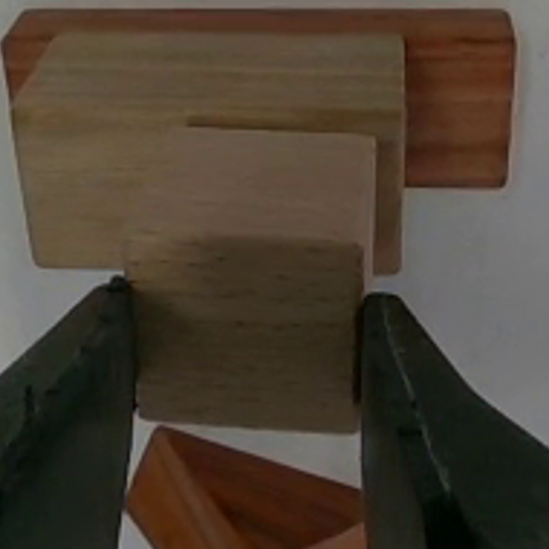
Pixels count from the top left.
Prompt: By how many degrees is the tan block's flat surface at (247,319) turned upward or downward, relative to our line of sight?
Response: 36 degrees down

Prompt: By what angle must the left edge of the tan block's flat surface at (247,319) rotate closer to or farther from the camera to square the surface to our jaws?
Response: Turn it 5 degrees closer to the camera

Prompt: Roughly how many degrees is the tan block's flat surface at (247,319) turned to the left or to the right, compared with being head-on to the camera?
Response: 9 degrees left

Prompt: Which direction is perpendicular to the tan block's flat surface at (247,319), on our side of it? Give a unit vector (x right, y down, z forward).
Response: (-0.11, 0.55, -0.83)

